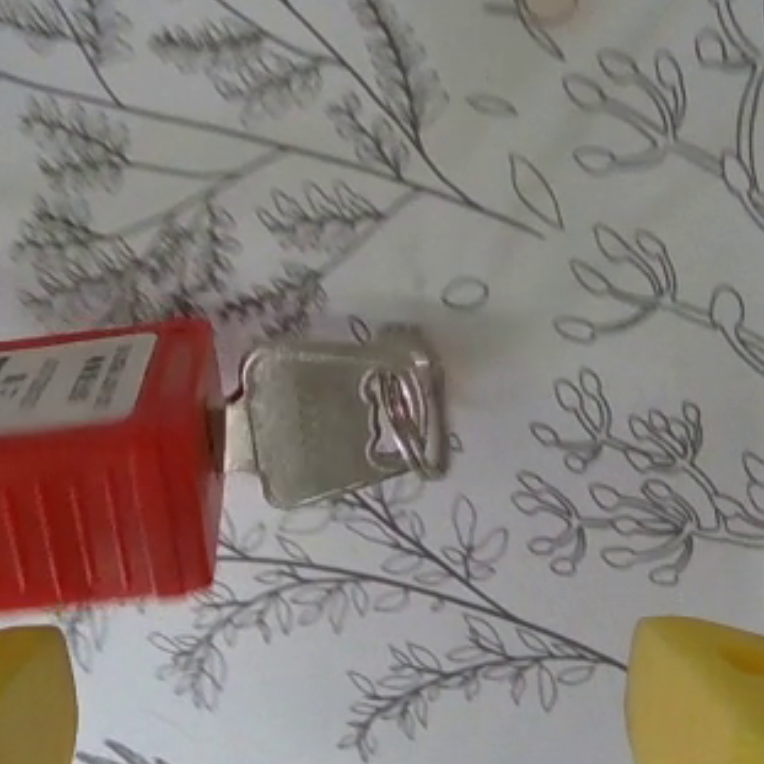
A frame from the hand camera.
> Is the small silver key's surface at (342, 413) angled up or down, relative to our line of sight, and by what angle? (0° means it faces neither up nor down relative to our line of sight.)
16 degrees down
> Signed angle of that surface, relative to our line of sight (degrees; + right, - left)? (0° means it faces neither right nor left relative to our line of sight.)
-15
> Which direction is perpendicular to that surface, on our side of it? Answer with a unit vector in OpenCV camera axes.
x=-0.22, y=0.24, z=-0.95
